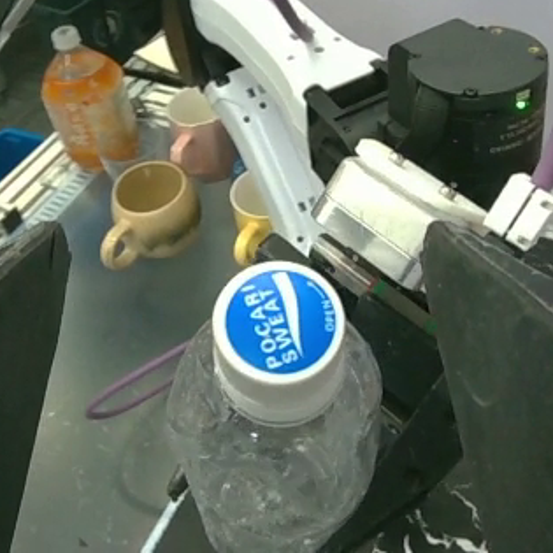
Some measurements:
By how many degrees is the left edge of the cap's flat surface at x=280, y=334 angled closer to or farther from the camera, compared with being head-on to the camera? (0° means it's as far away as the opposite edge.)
farther from the camera by 2 deg
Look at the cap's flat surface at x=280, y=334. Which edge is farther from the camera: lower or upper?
the upper edge
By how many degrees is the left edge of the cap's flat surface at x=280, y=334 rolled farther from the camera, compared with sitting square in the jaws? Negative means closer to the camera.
4
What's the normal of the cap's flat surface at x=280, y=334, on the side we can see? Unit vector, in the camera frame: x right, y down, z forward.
(-0.04, -0.39, -0.92)
